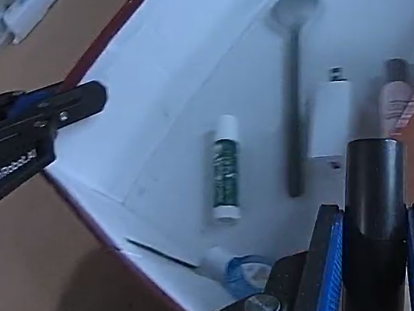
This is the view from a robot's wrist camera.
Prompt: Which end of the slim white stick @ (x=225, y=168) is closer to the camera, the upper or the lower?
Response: the lower end

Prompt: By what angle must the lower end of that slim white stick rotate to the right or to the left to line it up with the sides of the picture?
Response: turn it to the left by 1 degree

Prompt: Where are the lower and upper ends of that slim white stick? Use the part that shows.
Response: (x=226, y=221) and (x=225, y=115)

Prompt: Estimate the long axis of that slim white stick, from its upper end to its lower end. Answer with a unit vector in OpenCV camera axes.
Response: x=-0.02, y=0.91, z=-0.41

